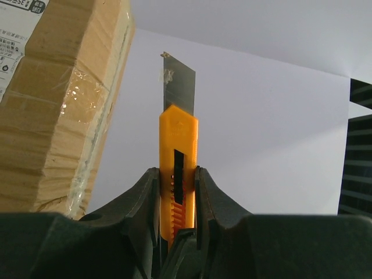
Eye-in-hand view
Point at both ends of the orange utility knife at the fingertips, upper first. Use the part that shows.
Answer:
[179, 53] and [175, 249]
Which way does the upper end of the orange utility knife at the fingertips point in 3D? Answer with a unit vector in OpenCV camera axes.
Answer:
x=0.03, y=-0.98, z=-0.18
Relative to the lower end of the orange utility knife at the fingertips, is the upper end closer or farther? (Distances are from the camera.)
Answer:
Closer.
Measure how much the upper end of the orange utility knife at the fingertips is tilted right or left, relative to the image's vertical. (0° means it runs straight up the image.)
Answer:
Right by 1°.
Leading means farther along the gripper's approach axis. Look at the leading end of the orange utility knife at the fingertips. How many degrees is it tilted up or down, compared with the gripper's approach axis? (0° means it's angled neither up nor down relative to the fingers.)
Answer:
Up by 51°.
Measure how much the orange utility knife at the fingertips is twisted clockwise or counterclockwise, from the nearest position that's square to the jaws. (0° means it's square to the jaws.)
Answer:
Clockwise by 2°.
